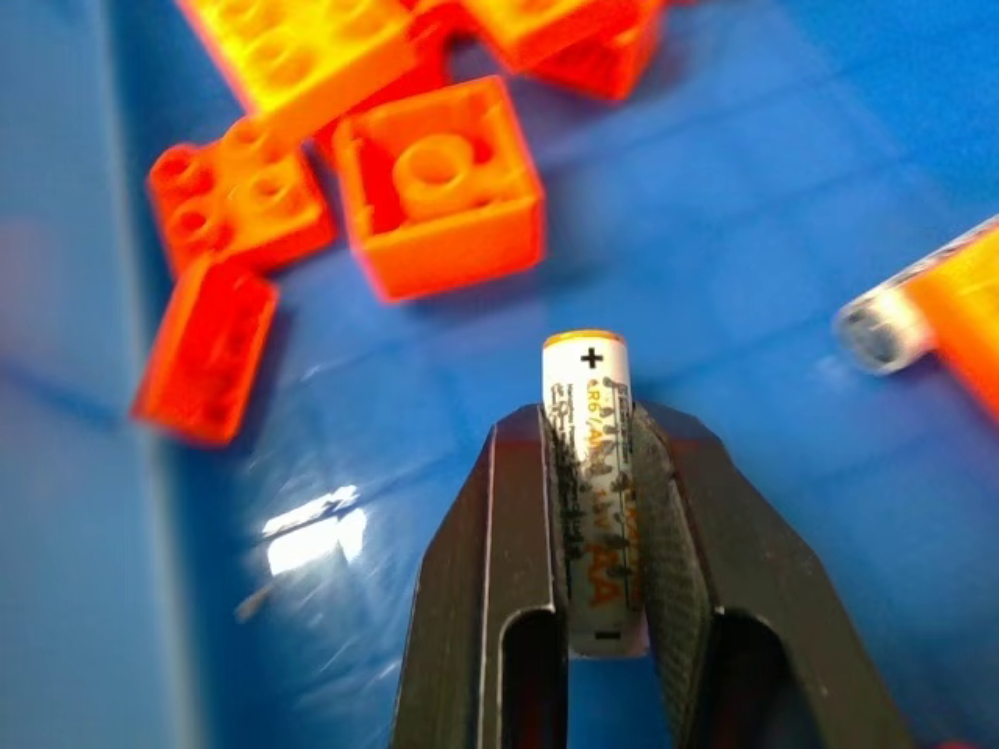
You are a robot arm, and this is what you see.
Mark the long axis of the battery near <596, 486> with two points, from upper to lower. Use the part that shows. <586, 330> and <606, 656>
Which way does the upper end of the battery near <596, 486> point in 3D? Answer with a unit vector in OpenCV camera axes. x=-0.01, y=-0.93, z=0.36
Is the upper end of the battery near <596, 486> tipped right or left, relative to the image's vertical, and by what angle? left by 4 degrees
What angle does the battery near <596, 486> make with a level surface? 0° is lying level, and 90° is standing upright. 3 degrees
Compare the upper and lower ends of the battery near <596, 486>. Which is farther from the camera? upper
